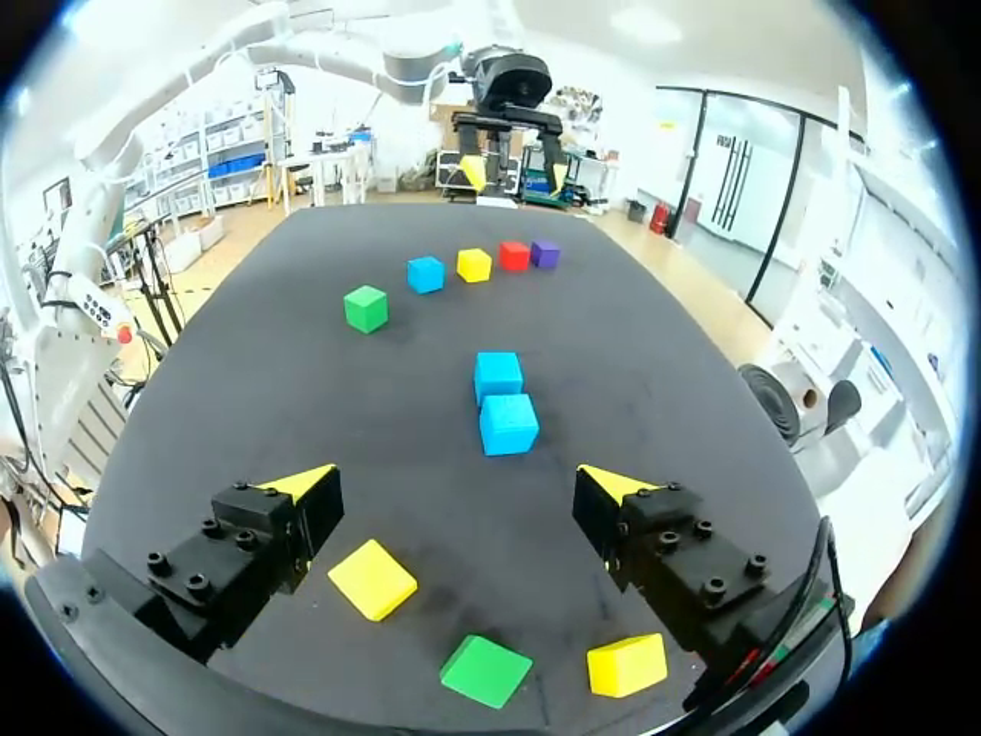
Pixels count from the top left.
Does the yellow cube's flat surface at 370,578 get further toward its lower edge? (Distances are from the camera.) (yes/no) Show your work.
Normal (right, down, forward): (0.16, -0.74, -0.66)
Result: No
